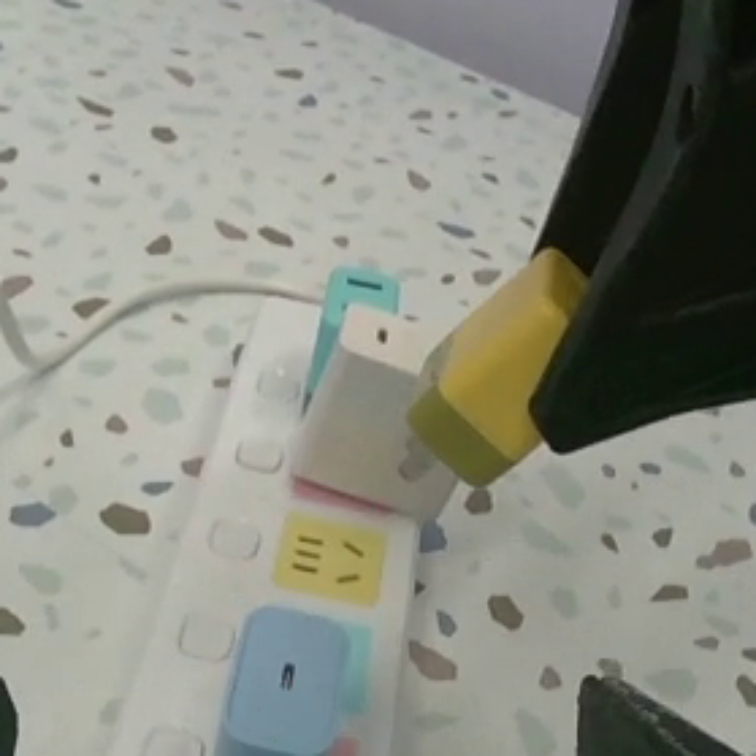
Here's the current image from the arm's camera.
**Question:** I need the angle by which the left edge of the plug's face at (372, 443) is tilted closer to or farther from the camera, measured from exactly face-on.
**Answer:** Farther by 8 degrees

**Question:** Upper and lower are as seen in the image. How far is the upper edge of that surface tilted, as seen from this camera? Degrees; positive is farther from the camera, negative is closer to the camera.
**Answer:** -39

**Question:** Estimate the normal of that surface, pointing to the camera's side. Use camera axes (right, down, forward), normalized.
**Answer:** (-0.11, 0.57, -0.81)

